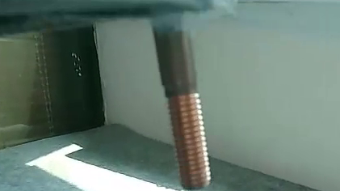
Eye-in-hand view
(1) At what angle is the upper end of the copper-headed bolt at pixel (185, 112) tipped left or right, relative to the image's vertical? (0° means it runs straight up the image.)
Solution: left by 9°
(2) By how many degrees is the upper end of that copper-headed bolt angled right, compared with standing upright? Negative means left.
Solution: -7
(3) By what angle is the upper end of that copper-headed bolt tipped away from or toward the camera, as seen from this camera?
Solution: toward by 5°
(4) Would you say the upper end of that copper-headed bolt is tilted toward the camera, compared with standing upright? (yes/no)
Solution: no
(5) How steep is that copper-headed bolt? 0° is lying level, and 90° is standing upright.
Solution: 78°
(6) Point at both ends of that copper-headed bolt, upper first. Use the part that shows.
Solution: (172, 28) and (196, 188)
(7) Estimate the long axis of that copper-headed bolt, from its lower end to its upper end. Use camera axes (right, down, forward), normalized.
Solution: [-0.14, -0.99, -0.04]
